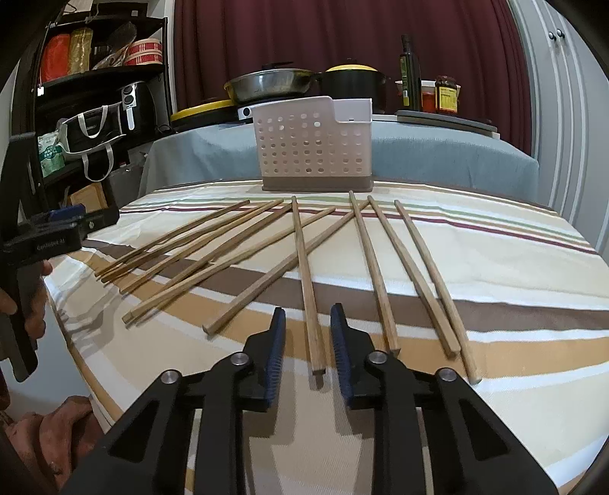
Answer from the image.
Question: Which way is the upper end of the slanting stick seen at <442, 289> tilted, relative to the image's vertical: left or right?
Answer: Left

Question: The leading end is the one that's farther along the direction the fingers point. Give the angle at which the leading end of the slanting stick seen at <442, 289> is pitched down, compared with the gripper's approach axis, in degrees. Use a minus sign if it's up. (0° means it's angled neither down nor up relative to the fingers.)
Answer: -19

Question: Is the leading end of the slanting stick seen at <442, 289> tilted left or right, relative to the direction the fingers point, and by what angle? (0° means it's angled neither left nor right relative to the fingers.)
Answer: 8° right

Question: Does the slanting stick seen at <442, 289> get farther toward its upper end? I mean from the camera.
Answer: Yep

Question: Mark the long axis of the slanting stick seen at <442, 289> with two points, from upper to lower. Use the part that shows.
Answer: <396, 200> and <475, 383>

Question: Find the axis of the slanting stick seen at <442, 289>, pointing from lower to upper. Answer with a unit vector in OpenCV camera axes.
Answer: x=0.15, y=-0.51, z=0.85

